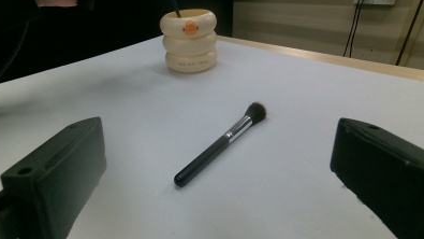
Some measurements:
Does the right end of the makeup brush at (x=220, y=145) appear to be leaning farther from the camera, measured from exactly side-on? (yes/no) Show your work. Ends: right (x=263, y=107); left (x=176, y=184)
Axis, left to right (right, down, forward): x=0.63, y=-0.48, z=0.61
Result: Yes
